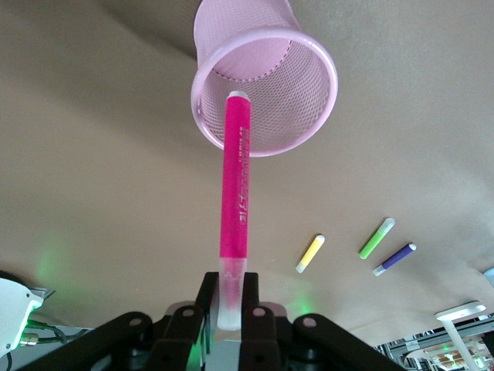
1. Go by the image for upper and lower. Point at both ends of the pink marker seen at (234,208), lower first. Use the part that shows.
(229,330) and (239,91)
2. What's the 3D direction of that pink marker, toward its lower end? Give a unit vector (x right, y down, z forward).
x=-0.04, y=0.99, z=-0.13
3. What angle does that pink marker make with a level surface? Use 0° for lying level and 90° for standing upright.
56 degrees
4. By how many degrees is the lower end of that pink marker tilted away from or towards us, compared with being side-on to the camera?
3 degrees towards
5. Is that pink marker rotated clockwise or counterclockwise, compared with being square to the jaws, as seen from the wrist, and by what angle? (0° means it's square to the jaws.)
3 degrees CW
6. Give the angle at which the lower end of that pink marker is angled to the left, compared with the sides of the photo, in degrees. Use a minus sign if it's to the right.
2
